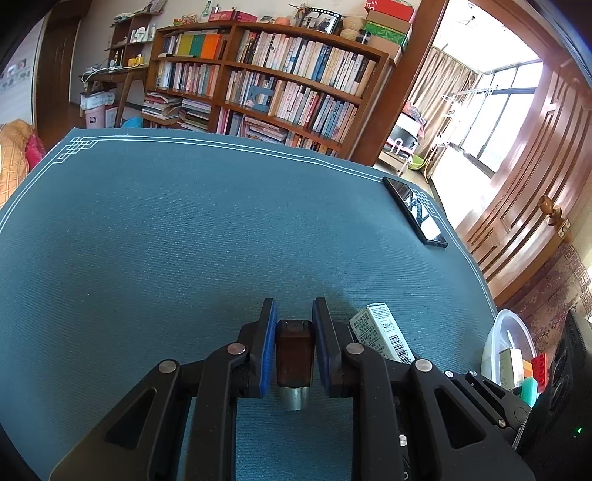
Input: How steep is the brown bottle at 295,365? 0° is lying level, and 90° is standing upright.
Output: 41°.
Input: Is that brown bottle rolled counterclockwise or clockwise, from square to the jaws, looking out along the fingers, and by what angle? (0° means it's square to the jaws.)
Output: 1° counterclockwise.
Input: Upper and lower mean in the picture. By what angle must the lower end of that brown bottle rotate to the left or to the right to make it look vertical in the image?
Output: Turn it 1° to the left.
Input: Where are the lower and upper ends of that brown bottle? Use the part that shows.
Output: 295,410 and 294,319
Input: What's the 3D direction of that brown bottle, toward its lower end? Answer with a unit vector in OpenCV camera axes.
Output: x=0.01, y=1.00, z=0.01
